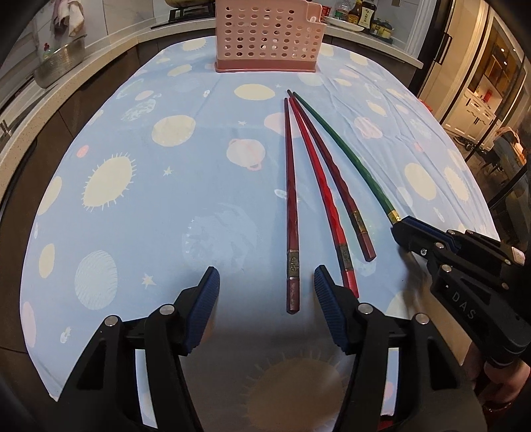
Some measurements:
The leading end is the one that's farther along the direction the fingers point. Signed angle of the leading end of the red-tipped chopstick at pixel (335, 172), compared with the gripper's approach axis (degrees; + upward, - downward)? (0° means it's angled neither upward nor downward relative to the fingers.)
46
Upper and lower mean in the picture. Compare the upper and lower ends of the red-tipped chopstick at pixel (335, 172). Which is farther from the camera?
upper
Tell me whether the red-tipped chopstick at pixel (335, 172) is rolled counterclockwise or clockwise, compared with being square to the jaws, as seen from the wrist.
CCW
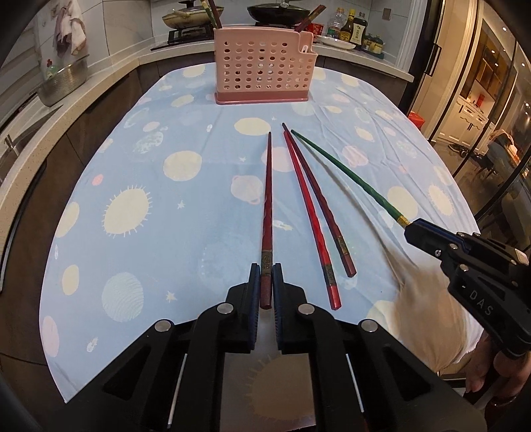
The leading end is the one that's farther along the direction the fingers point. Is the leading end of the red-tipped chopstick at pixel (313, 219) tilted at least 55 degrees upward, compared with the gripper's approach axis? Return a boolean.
false
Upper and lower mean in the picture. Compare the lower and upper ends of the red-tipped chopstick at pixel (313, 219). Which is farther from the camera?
upper
